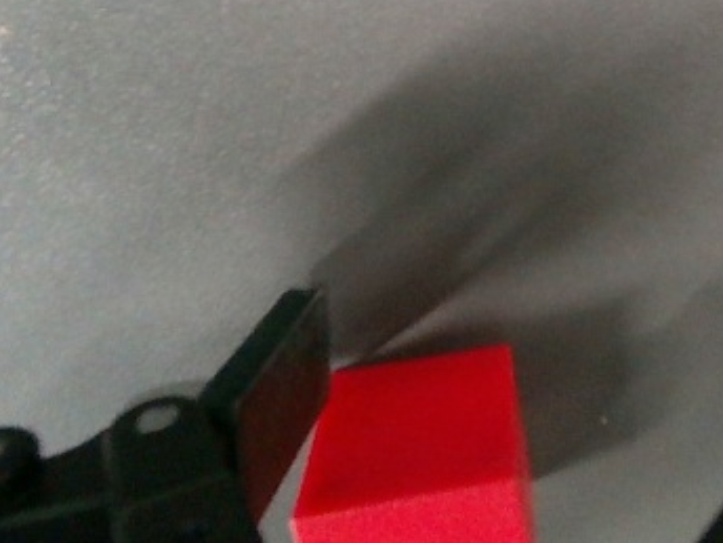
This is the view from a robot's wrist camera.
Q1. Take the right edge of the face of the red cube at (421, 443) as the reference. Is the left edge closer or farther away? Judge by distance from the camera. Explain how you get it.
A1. Normal (right, down, forward): (-0.21, -0.89, -0.41)
Result: farther away

